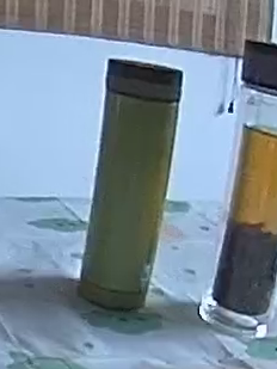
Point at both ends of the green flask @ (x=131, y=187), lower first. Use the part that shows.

(x=107, y=310) and (x=147, y=62)

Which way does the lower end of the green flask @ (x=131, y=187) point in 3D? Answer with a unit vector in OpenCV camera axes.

x=-0.17, y=0.97, z=0.19

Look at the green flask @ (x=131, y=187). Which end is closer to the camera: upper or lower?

the upper end

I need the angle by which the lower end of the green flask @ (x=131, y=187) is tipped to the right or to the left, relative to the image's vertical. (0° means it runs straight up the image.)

9° to the left

